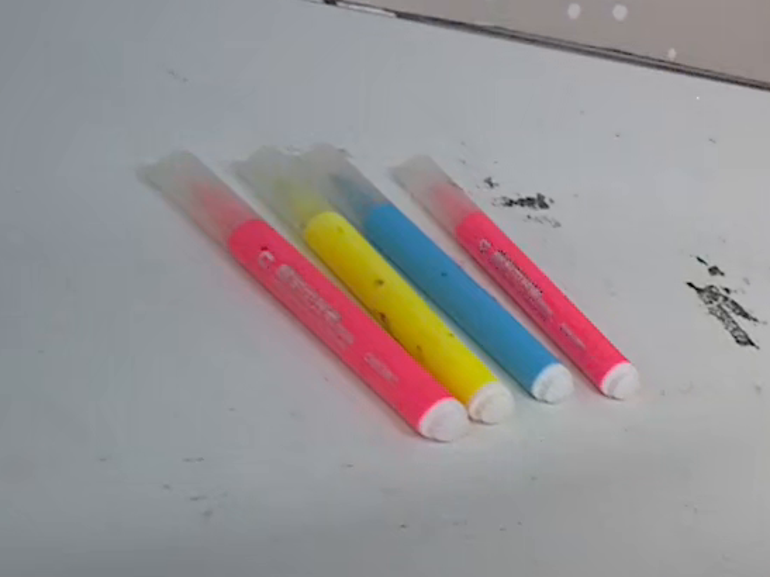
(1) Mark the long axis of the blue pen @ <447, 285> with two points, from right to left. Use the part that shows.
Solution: <565, 399> and <308, 150>
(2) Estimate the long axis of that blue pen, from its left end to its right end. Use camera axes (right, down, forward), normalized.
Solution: [0.48, 0.55, -0.68]
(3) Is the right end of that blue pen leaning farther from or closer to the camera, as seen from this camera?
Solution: Closer
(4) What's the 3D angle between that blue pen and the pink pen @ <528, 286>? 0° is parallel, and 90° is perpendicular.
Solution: 5°
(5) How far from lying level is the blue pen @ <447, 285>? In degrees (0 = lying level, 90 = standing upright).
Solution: 1°
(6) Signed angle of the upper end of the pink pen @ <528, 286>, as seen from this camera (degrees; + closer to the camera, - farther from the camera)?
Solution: -45
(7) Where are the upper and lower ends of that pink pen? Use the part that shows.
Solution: <406, 160> and <632, 394>
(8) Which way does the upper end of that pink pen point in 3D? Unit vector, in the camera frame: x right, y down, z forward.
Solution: [-0.42, -0.54, 0.73]
